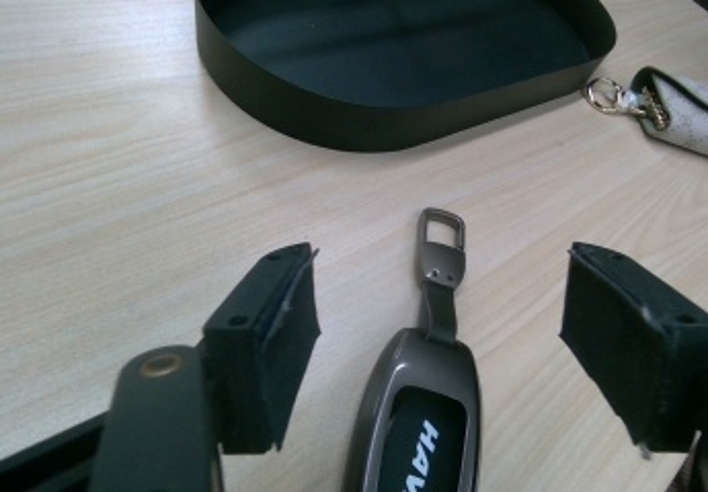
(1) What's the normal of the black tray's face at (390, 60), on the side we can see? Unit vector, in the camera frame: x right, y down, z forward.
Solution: (0.22, -0.50, -0.84)
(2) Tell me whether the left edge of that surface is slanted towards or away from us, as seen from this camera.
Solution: towards us
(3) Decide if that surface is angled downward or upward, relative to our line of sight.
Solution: upward
